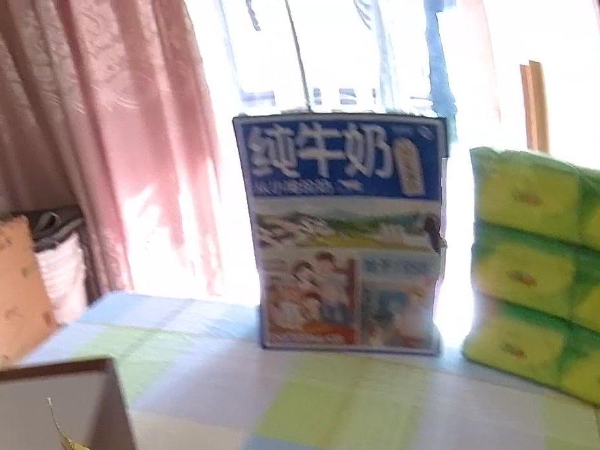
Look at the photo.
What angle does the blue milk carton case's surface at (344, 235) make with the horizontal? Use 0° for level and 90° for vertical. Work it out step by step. Normal (right, down, forward): x=-0.02, y=0.26, z=-0.96
Up: x=-0.05, y=-0.96, z=-0.27
Result: 89 deg.
